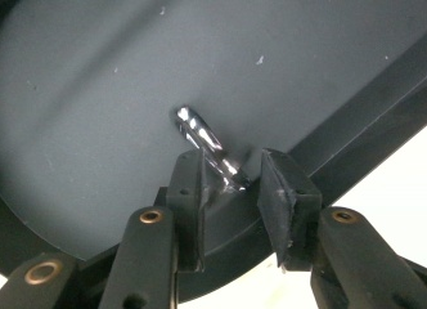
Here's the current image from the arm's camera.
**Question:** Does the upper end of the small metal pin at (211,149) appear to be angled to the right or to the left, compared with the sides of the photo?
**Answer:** Left

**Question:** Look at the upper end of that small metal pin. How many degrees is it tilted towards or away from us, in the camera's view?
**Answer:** Towards by 5 degrees

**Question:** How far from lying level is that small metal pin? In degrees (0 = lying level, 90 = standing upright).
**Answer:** 1 degree

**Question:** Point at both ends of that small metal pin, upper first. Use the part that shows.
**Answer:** (178,108) and (244,189)

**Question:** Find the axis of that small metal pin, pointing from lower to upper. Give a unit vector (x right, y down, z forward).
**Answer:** [-0.63, -0.77, -0.10]

